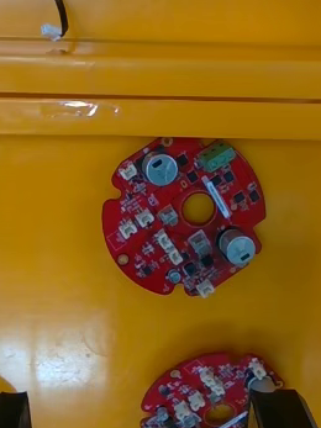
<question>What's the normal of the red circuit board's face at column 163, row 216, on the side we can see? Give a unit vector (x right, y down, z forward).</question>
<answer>x=0.21, y=0.28, z=-0.94</answer>
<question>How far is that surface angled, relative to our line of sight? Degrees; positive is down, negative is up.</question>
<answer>17</answer>
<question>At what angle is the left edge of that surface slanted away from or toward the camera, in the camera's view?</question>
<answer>toward by 13 degrees</answer>
